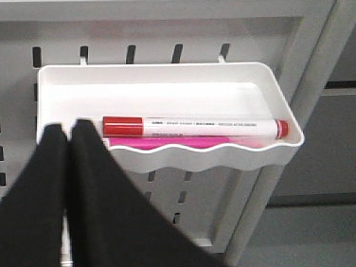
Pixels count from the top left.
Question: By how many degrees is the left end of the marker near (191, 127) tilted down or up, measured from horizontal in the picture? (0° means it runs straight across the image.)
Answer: 0°

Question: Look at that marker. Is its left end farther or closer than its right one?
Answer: Closer

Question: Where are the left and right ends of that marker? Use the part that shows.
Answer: (102, 127) and (288, 128)

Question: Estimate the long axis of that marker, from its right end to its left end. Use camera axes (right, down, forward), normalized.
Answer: x=-0.98, y=0.02, z=-0.22

